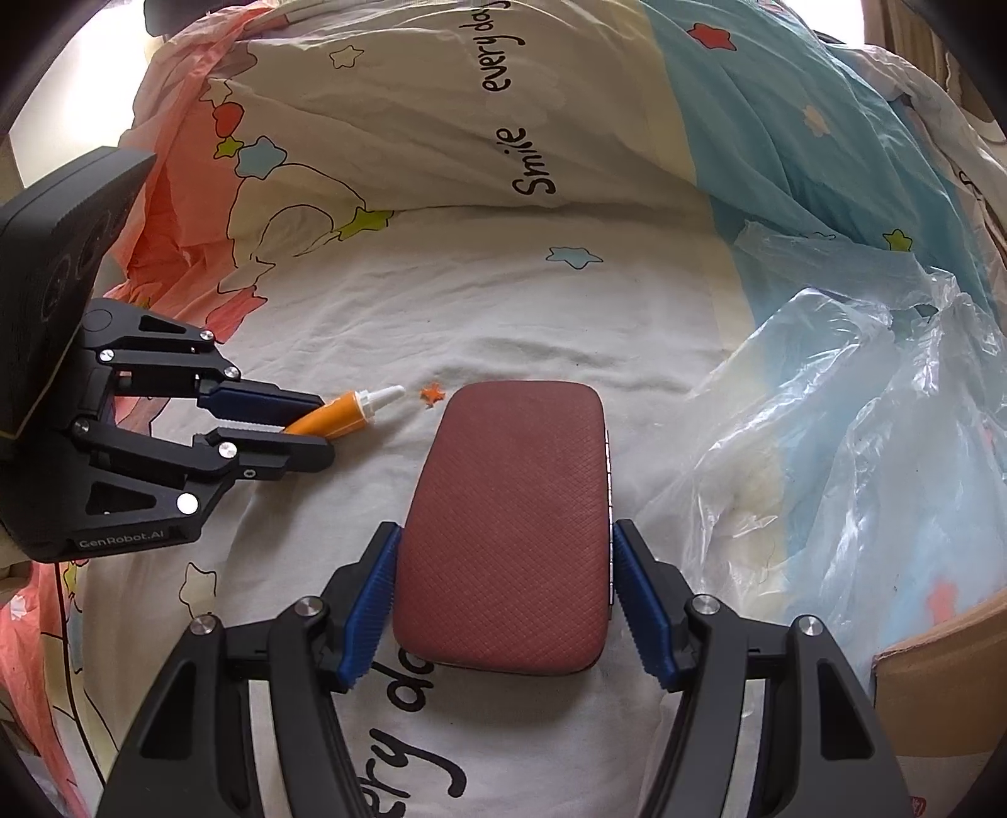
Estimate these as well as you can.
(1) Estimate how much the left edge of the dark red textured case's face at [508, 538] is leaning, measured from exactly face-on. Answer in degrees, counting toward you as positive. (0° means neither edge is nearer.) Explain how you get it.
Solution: Normal (right, down, forward): [-0.13, -0.69, -0.71]
Result: -8
